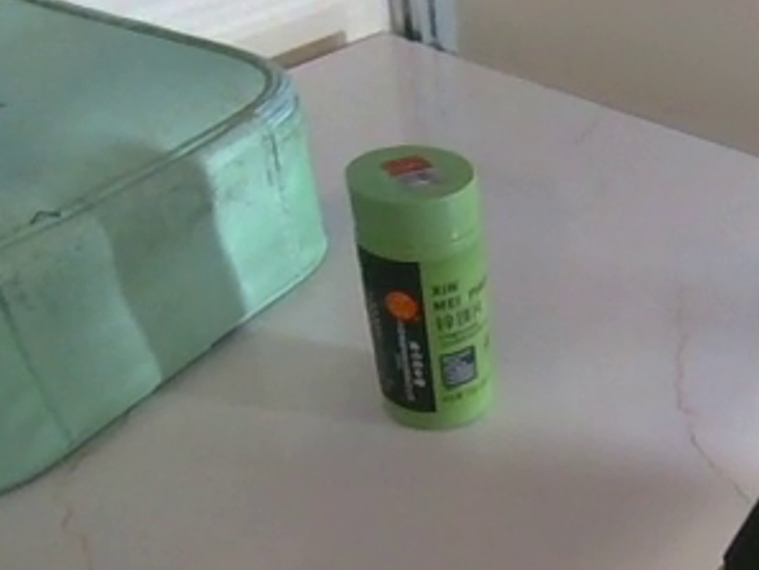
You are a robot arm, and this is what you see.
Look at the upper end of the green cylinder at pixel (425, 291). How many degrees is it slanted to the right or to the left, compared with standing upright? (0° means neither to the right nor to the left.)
2 degrees to the left.
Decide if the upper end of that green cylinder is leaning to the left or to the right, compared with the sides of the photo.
To the left.
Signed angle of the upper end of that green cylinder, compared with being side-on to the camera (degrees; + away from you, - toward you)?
-29
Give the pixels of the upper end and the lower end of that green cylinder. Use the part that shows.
(404, 147) and (445, 425)
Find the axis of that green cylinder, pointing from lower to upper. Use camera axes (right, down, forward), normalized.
[-0.12, -0.88, -0.46]
